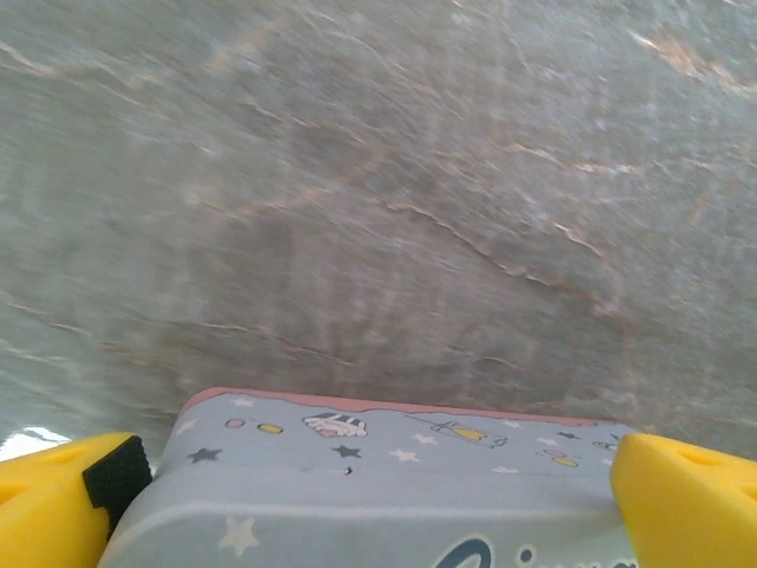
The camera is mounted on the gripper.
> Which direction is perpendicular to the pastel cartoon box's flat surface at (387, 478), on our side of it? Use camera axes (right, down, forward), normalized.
x=0.16, y=-0.99, z=0.02
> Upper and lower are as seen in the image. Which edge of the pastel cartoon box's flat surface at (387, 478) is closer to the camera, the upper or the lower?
The lower edge
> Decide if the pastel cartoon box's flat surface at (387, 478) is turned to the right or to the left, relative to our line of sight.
Right
